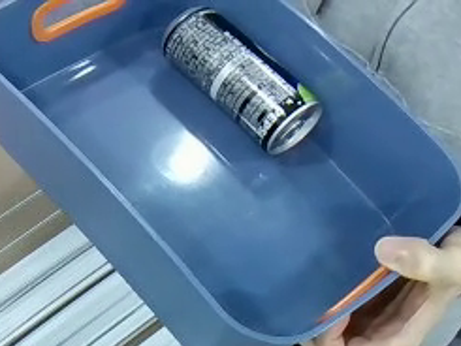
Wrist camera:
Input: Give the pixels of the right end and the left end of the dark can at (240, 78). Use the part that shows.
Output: (301, 140) and (176, 19)
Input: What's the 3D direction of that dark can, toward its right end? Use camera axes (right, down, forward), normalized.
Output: x=0.62, y=0.70, z=-0.34
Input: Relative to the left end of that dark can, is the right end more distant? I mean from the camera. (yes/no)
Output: no
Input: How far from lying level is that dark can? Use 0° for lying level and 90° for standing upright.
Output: 3 degrees
